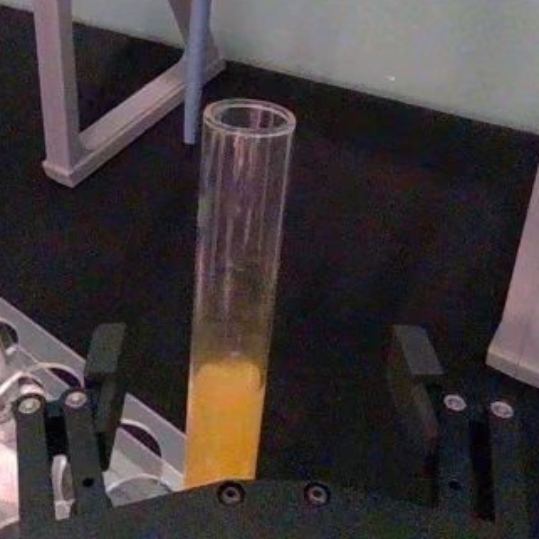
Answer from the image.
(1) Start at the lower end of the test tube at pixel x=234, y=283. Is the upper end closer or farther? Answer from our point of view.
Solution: Closer.
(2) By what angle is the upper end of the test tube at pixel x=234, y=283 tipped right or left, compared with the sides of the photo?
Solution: 5 degrees right.
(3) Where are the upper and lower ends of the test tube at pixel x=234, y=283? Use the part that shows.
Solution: x=249, y=99 and x=218, y=489
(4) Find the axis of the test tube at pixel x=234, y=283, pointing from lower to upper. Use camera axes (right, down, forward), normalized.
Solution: x=0.09, y=-0.82, z=-0.56
